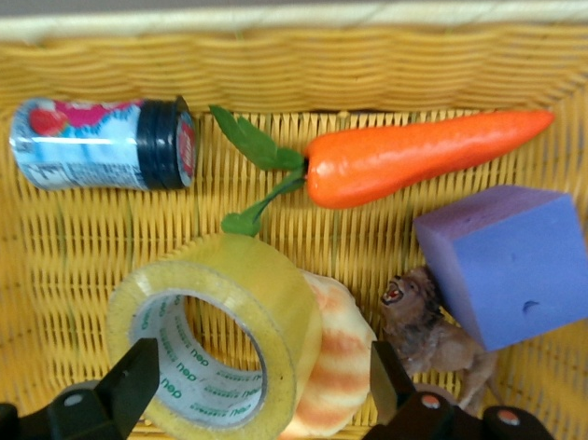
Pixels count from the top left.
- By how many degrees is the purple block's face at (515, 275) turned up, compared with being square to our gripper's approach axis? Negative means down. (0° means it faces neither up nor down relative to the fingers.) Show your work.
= Normal (right, down, forward): (-0.04, 0.15, -0.99)
Fingers: (-0.02, -0.12, 0.99)
Result: -2
